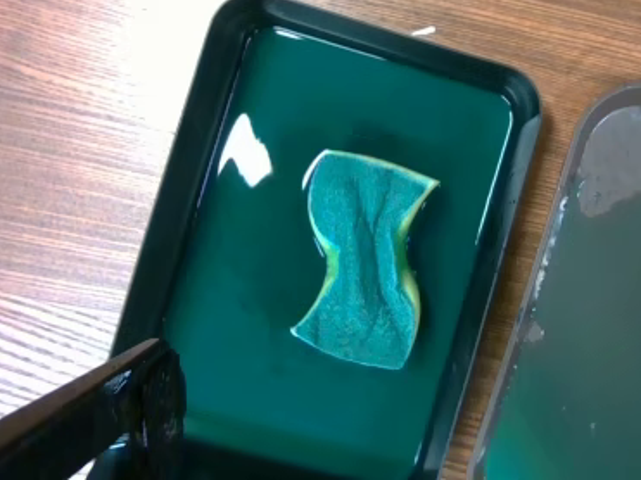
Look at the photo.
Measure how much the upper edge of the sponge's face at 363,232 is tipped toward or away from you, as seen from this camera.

toward by 8 degrees

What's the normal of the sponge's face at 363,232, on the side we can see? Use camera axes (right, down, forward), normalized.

[-0.15, 0.15, -0.98]

